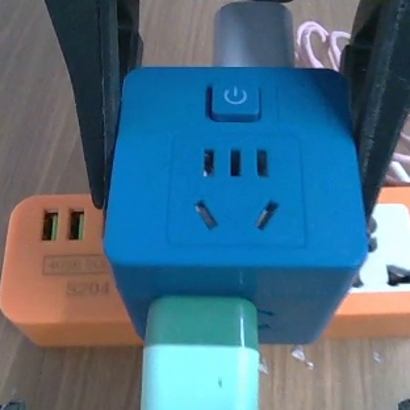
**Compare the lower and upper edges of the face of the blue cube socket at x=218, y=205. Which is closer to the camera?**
lower

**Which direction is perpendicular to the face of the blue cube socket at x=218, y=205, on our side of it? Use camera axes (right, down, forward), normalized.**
(-0.01, -0.53, -0.85)

